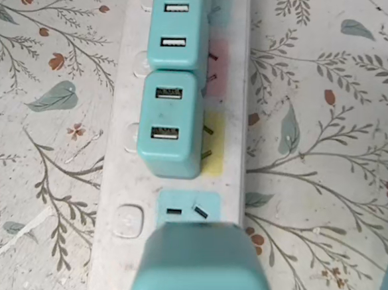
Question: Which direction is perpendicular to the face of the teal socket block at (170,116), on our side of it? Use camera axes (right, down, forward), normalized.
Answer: [-0.09, -0.23, -0.97]

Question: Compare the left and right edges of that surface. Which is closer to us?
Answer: Right.

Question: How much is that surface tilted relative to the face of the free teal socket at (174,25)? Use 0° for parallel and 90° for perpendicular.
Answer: 1 degree.

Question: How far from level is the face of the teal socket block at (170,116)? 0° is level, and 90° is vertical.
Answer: 1 degree.

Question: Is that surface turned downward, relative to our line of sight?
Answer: No.

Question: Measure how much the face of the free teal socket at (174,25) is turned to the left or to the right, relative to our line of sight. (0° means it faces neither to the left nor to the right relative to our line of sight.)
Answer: 9 degrees left.

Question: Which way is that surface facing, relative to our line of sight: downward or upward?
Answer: Up.

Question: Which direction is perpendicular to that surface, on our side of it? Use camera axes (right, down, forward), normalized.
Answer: [-0.10, -0.24, -0.97]

